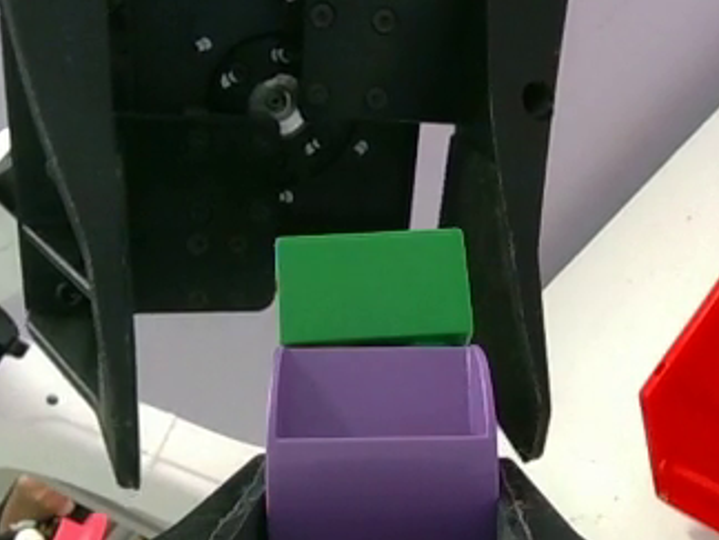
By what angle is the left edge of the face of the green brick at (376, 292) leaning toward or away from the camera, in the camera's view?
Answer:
2° toward the camera.
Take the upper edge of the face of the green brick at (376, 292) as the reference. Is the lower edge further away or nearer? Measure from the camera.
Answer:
Nearer.
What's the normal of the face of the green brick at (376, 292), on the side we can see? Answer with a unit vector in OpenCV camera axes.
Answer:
[0.02, -0.34, -0.94]
